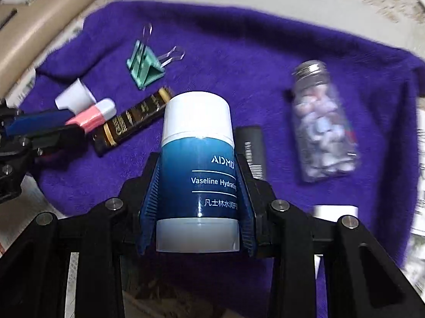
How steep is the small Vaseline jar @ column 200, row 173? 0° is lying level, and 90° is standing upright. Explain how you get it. Ends: upper column 201, row 91; lower column 198, row 253
Axis, lower to upper (right, down, forward): [0.00, -0.96, 0.28]
Up: [-0.12, -0.38, -0.92]
Result: 6 deg
